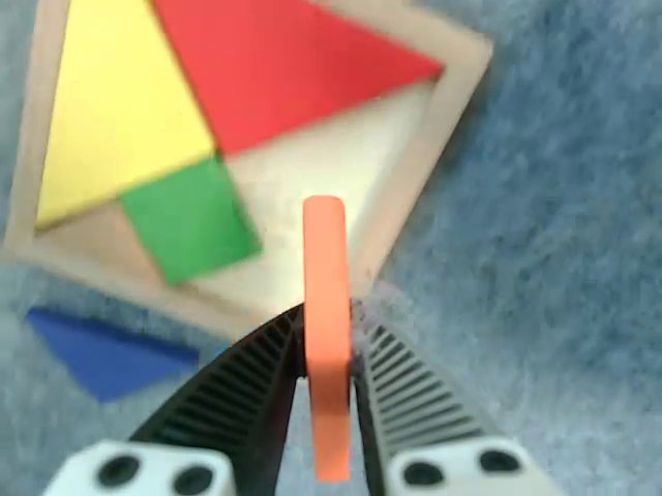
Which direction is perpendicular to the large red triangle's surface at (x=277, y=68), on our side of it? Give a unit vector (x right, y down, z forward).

(-0.07, 0.39, -0.92)

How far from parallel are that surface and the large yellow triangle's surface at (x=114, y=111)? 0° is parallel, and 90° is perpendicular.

1 deg

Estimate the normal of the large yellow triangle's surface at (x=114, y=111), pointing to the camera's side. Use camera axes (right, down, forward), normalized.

(-0.08, 0.39, -0.92)

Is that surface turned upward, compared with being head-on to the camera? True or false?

False

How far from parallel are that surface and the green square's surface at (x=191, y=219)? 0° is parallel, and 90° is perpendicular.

1 deg

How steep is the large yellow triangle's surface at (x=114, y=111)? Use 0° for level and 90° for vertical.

4 deg

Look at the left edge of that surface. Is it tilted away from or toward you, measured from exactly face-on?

Away

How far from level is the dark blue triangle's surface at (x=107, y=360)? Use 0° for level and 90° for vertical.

2 deg

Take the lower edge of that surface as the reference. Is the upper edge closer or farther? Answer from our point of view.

Closer

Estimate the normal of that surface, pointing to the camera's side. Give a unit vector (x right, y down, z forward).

(-0.04, 0.41, -0.91)

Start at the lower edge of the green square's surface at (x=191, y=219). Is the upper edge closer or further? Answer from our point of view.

Closer

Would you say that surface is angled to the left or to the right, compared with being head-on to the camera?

Left

